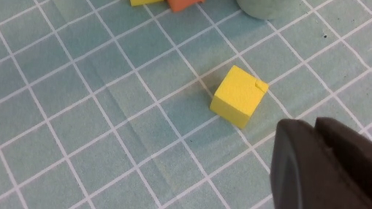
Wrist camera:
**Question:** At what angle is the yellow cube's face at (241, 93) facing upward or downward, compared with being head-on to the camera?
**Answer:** 23 degrees upward

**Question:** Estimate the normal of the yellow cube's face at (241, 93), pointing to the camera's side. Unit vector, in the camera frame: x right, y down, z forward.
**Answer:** (0.07, -0.35, -0.93)

